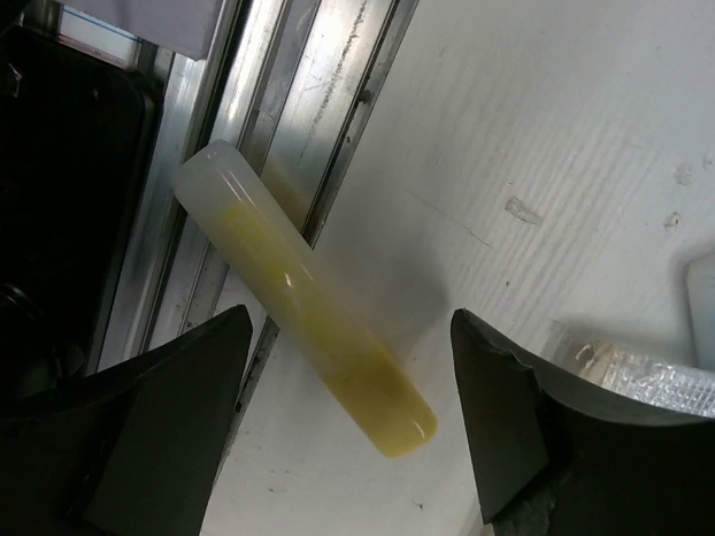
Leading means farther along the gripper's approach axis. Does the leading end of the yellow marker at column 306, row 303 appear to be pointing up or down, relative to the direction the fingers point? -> up
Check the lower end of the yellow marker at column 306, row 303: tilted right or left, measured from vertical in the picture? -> right
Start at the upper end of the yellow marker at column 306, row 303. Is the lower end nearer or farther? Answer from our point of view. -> farther
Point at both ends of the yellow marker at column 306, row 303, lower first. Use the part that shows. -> column 421, row 448 and column 191, row 157
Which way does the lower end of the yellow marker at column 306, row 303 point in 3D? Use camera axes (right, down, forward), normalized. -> x=0.58, y=0.78, z=0.21
